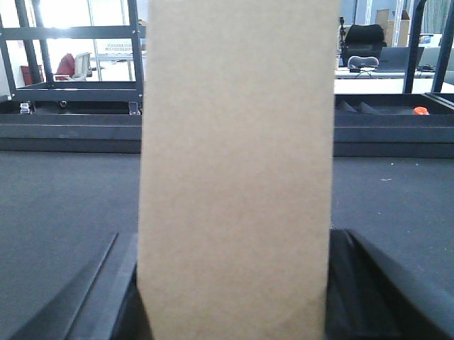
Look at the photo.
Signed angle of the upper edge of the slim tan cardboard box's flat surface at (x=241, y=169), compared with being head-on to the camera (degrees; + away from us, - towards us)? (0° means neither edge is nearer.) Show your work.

Normal (right, down, forward): x=-0.03, y=0.05, z=-1.00
Result: -3

